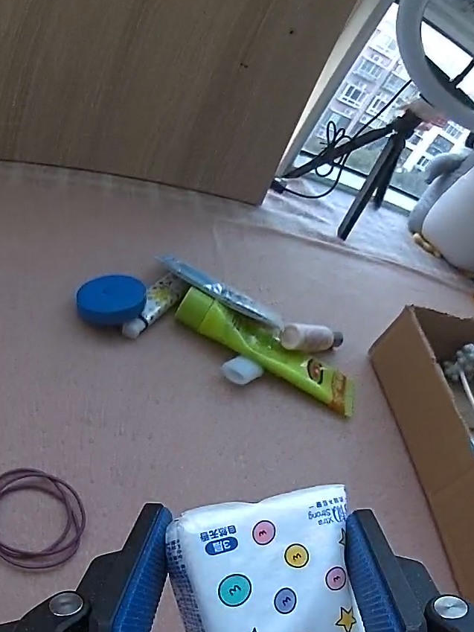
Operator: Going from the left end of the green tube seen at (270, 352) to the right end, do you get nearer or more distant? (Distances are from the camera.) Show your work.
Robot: Ends: right (357, 404); left (181, 301)
Axis, left to right (right, down, forward): (0.85, 0.50, 0.15)
Result: More distant
